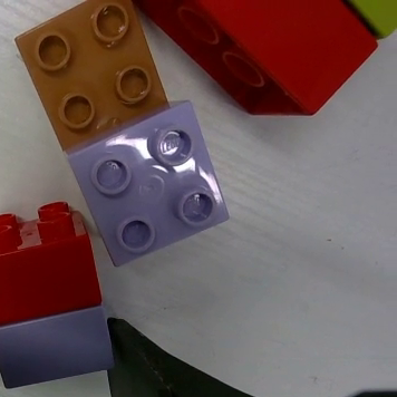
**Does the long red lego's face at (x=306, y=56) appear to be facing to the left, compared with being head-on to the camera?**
no

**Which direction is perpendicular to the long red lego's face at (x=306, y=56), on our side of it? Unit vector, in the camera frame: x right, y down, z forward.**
x=0.33, y=0.22, z=-0.92

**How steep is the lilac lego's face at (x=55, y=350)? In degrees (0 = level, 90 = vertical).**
2 degrees

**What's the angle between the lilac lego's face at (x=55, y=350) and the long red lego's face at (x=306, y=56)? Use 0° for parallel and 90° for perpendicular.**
1 degree

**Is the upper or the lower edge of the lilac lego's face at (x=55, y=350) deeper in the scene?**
the lower edge

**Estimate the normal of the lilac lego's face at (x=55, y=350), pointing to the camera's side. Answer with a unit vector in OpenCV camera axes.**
x=0.31, y=0.22, z=-0.93

